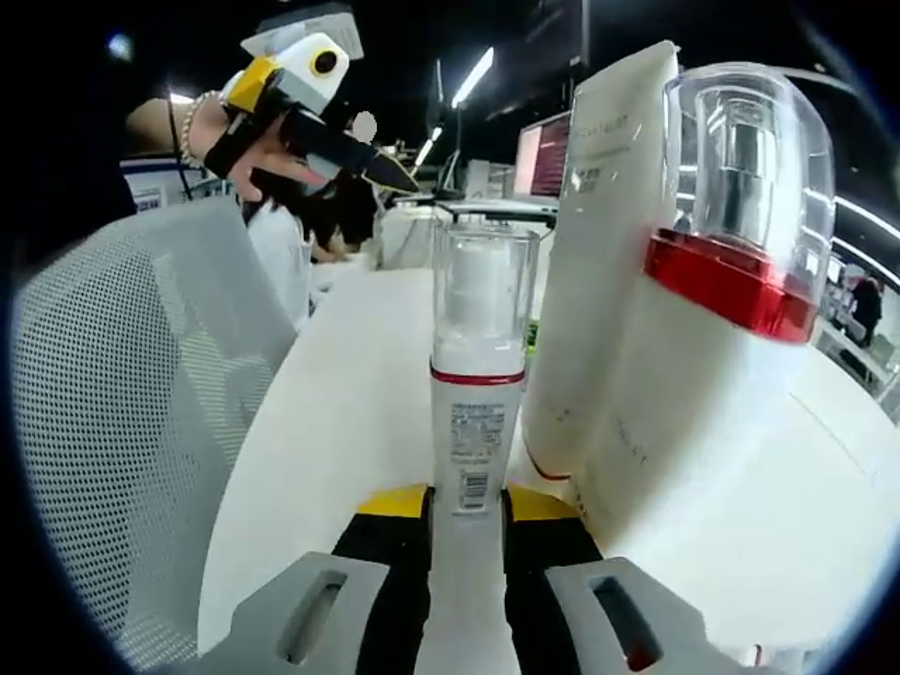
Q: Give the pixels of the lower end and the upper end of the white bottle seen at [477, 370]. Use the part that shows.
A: [467, 513] and [485, 226]
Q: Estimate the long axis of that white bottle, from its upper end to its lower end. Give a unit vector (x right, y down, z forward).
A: [-0.02, 0.94, 0.35]
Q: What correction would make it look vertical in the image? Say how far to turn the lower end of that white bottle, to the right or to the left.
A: Turn it right by 4°
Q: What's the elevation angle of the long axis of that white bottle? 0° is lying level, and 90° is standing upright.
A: 84°
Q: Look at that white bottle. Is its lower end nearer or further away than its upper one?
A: Further away
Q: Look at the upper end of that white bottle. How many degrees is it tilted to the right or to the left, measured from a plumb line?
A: Left by 1°
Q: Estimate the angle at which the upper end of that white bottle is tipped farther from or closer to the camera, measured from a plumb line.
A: Farther by 6°
